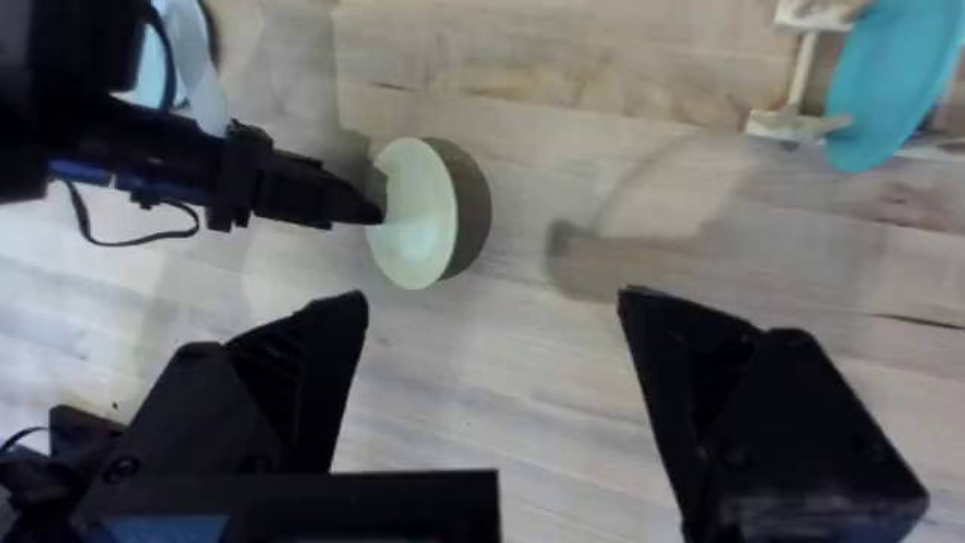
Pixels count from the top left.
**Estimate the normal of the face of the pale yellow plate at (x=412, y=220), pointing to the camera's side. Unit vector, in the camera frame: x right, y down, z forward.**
[-0.63, 0.10, -0.77]

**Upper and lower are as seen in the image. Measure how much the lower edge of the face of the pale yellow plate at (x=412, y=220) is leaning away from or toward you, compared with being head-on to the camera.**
3 degrees away

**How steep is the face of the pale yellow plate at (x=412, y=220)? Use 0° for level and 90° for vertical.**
21 degrees

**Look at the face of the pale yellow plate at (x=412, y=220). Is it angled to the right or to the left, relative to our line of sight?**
left

